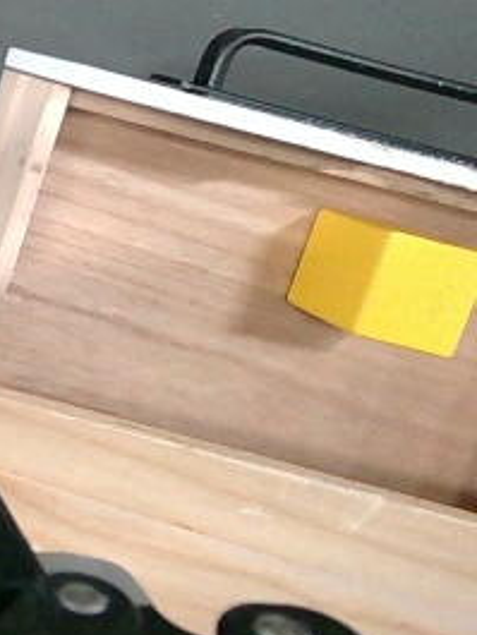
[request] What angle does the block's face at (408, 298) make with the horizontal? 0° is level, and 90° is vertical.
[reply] 7°.
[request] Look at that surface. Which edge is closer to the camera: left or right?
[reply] Left.
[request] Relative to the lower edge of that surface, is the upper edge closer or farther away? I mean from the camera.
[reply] Closer.
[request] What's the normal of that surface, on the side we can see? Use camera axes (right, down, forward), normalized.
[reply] [0.38, 0.31, -0.87]
